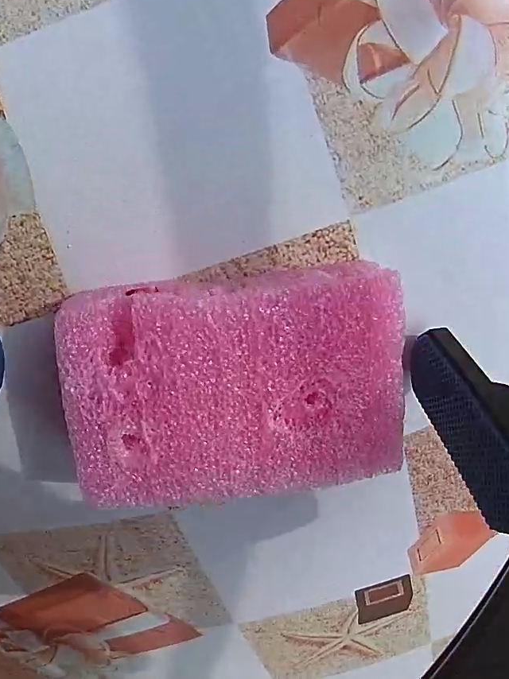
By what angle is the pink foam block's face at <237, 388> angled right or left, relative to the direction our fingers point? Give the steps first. Normal (right, down, forward): (0.11, 0.23, -0.97)
Fingers: (-0.09, -0.54, 0.84)
Result: right by 1°
